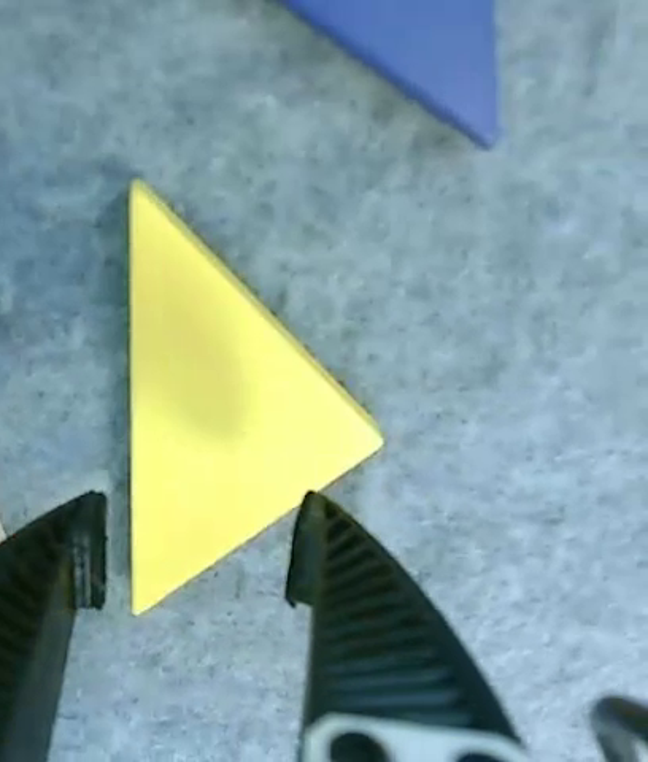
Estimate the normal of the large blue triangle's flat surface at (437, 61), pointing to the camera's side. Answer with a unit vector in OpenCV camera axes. x=0.16, y=0.47, z=-0.87
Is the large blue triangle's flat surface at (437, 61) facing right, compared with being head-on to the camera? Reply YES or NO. YES
